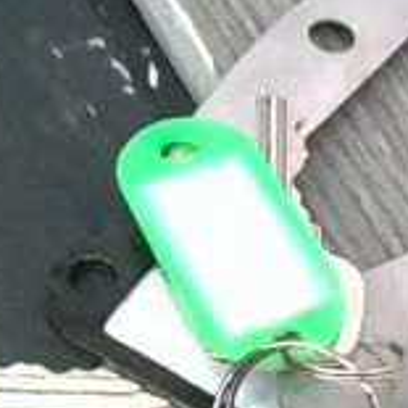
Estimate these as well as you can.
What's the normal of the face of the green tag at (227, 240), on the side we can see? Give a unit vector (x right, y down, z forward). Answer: x=-0.11, y=-0.63, z=-0.77
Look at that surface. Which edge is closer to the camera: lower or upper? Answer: The lower edge.
